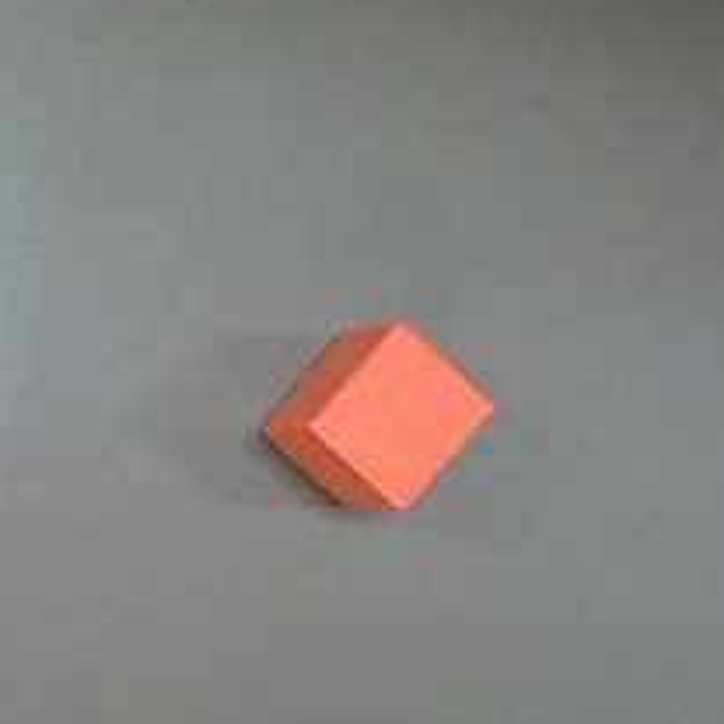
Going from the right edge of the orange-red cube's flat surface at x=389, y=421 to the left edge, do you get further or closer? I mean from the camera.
closer
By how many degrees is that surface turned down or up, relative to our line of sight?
down by 4°
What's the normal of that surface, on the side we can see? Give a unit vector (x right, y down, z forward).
x=0.39, y=0.02, z=-0.92
